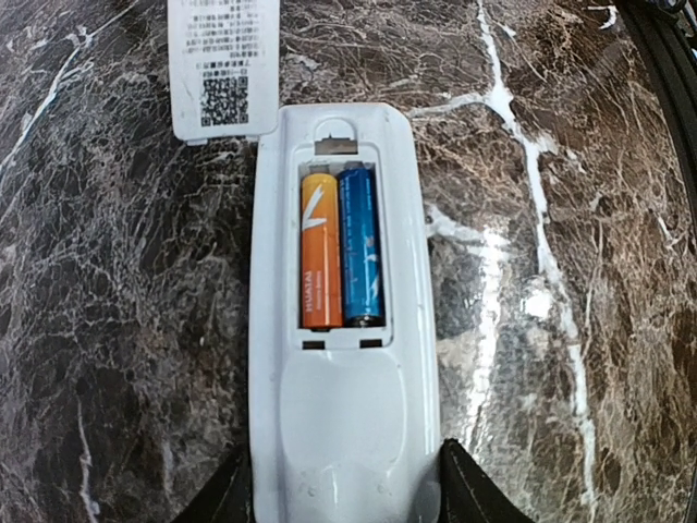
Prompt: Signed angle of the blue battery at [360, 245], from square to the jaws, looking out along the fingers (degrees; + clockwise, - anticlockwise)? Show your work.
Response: Ends: upper [354, 164]; lower [366, 326]
Axis, lower to upper (right, down, forward): [-0.06, -0.95, 0.32]
Fingers: [-0.02, -0.40, 0.92]
Result: -3

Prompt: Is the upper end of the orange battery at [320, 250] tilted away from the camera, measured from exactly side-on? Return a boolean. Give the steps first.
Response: Ends: upper [316, 174]; lower [324, 327]
Axis, lower to upper (right, down, forward): [-0.08, -0.95, 0.31]
Result: True

